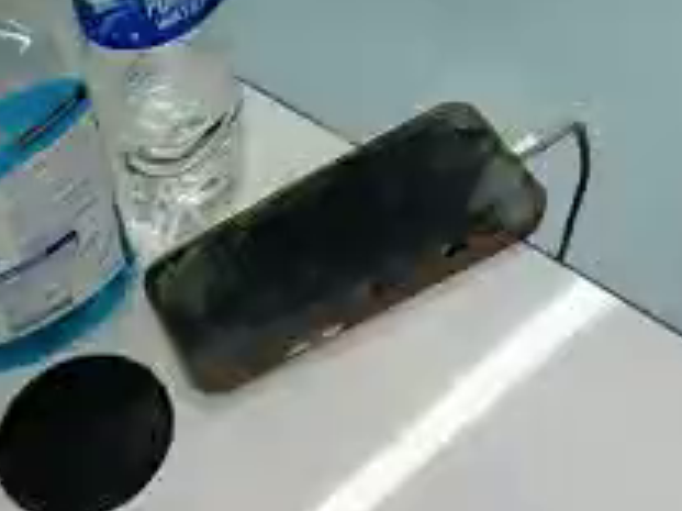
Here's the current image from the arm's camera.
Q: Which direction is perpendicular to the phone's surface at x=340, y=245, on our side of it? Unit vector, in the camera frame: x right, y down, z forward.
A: [0.02, -0.69, -0.72]
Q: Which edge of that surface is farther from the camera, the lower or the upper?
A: Upper
